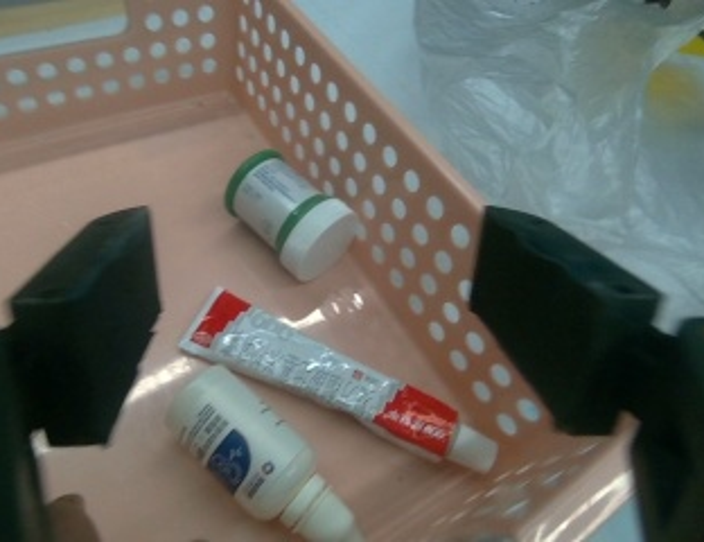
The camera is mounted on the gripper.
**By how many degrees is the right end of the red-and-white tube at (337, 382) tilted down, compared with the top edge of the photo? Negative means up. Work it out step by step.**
Ends: right (495, 460); left (196, 312)
Result: 26

